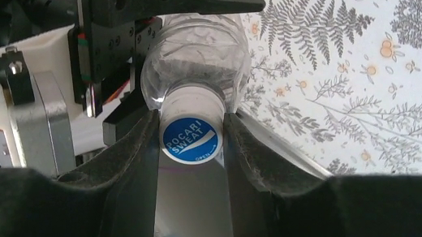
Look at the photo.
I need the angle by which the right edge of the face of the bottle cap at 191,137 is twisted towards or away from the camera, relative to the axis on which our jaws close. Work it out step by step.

Normal (right, down, forward): (0.04, 0.47, -0.88)
Line between the fingertips: (1.00, 0.00, 0.04)
Result: 0°

